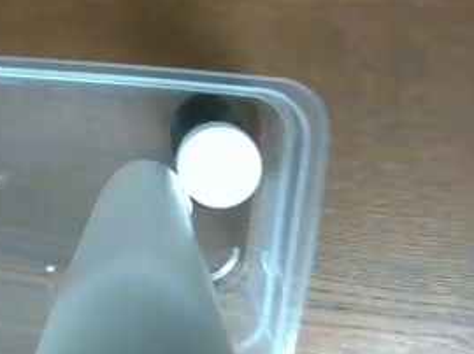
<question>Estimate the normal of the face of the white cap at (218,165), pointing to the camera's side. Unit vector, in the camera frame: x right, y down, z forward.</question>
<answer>(0.08, 0.16, -0.98)</answer>
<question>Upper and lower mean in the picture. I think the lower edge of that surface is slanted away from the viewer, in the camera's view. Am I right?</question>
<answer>Yes</answer>
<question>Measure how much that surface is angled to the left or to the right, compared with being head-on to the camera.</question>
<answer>3 deg to the right</answer>
